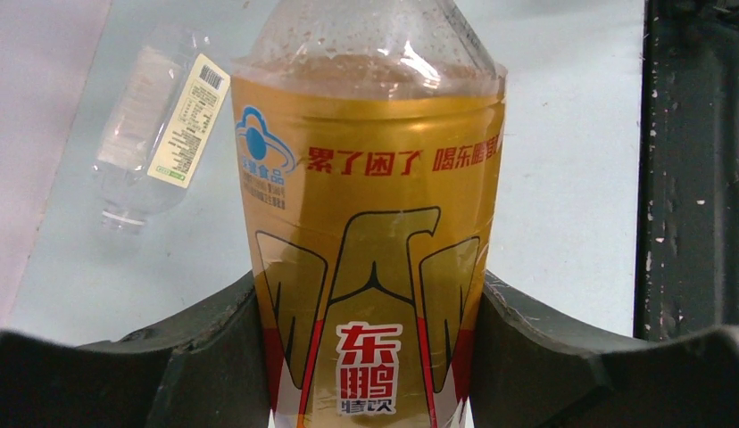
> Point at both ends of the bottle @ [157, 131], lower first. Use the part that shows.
[121, 233] and [194, 29]
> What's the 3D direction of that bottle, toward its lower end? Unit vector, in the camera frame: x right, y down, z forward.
[-0.33, 0.94, -0.01]
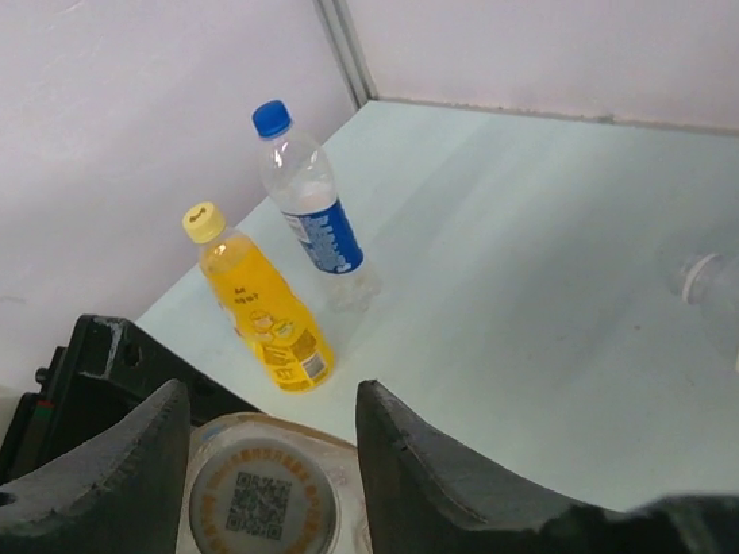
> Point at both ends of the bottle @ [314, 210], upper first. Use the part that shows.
[261, 106] and [365, 310]
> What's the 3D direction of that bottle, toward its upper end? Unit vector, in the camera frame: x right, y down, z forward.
[-0.35, -0.74, -0.57]
